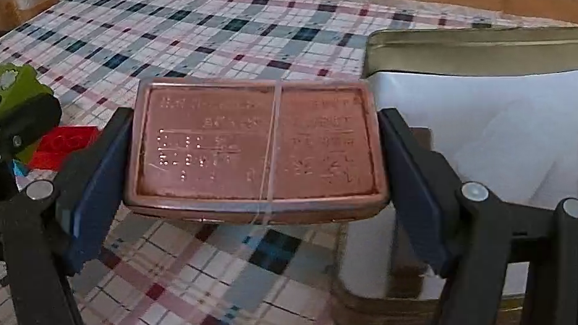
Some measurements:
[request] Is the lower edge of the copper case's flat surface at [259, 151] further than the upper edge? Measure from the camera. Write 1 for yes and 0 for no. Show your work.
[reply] Normal (right, down, forward): (0.08, -0.33, -0.94)
Result: 0
